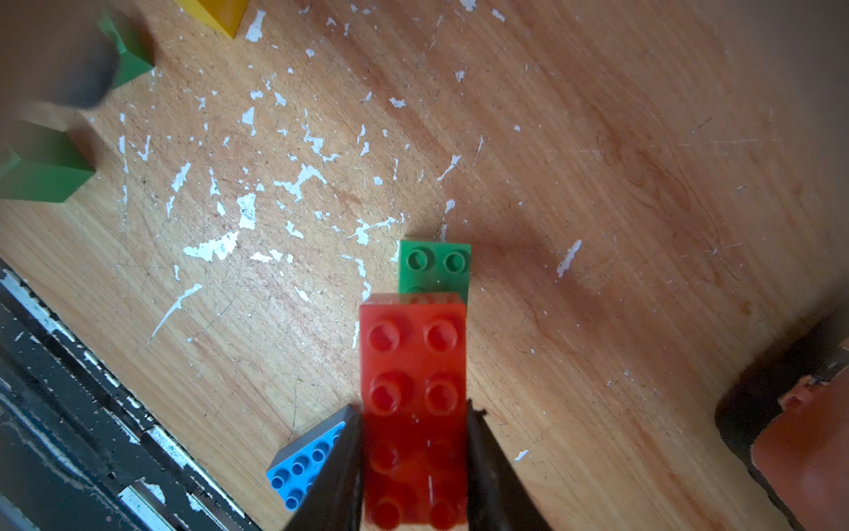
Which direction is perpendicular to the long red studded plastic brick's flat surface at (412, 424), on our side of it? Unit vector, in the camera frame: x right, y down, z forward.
[0.04, 0.01, -1.00]
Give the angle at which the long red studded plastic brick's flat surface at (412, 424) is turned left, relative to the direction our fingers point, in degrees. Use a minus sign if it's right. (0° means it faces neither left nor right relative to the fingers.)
-1
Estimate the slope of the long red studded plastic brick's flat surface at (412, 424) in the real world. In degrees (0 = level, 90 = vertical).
5°
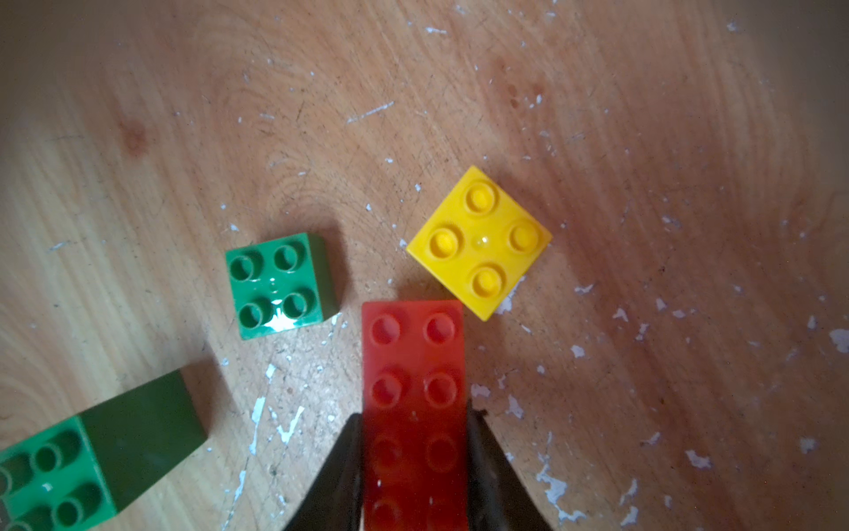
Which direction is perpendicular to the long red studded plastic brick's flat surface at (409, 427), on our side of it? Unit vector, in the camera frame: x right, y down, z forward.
[0.05, -0.10, -0.99]
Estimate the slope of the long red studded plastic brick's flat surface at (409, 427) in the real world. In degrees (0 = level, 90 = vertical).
6°
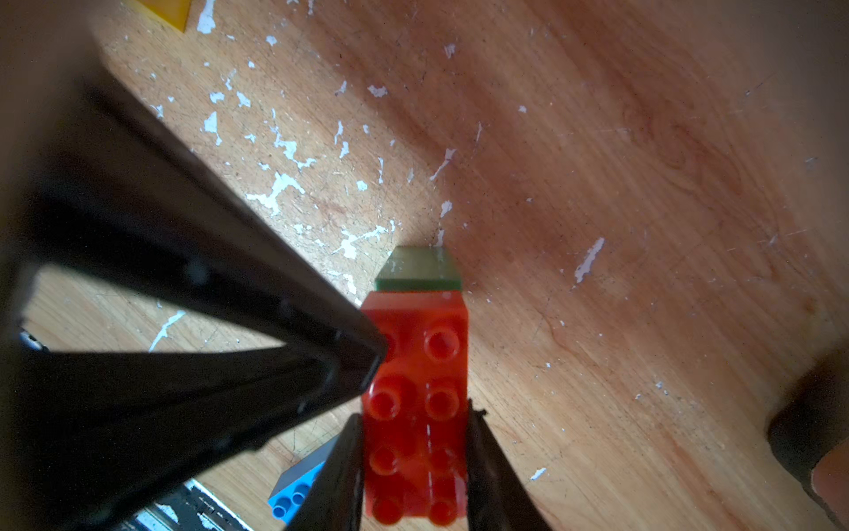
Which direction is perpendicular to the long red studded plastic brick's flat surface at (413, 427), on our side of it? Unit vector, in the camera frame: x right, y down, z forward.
[-0.01, 0.13, -0.99]
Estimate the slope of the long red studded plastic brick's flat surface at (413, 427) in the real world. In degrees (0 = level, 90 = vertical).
3°
